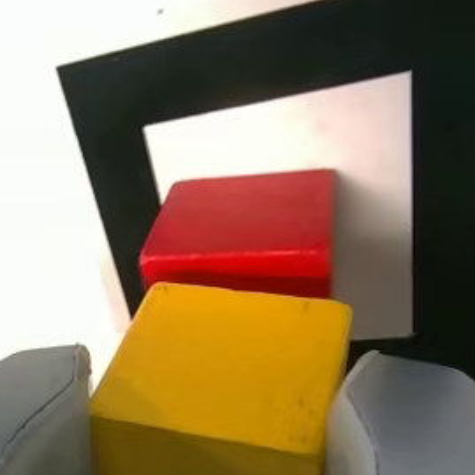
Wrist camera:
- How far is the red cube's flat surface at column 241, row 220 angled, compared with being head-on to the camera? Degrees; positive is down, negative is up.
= -66
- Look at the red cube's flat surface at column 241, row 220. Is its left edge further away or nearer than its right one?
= further away
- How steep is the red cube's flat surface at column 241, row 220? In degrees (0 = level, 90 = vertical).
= 88°
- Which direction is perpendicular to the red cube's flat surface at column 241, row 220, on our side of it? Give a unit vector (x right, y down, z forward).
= (-0.08, -0.90, -0.42)
